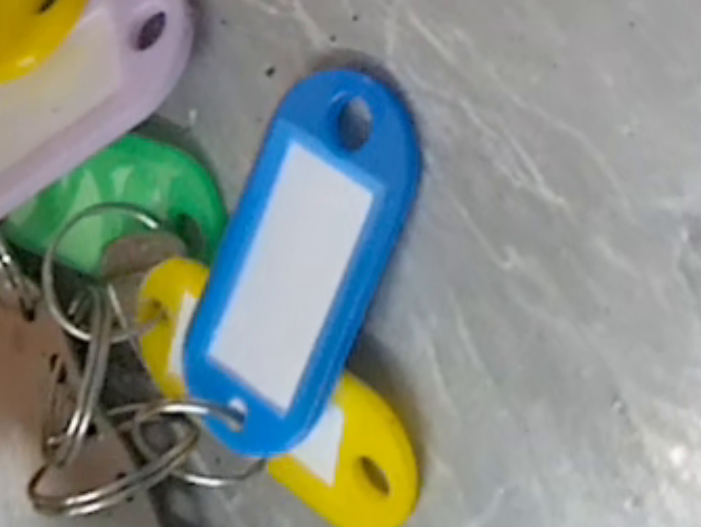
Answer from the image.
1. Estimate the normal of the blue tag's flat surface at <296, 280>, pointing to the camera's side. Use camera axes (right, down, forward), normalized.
x=-0.59, y=0.11, z=-0.80
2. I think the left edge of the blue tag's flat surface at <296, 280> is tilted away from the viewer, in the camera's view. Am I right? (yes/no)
yes
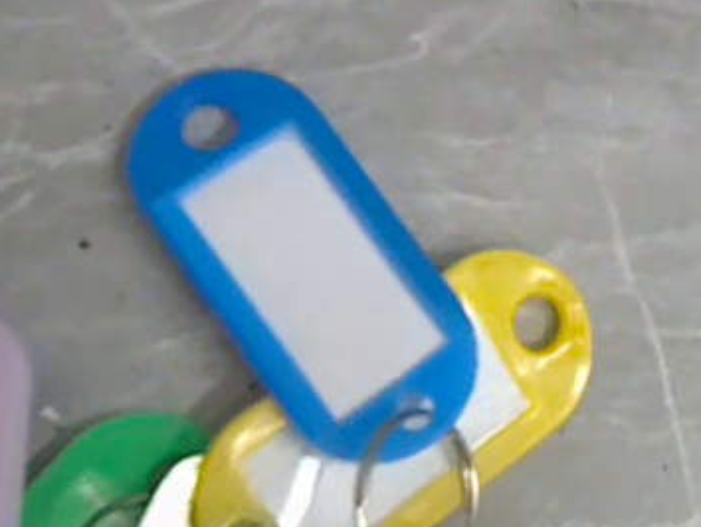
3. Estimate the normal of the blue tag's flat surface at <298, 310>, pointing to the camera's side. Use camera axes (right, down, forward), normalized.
x=-0.06, y=-0.28, z=-0.96
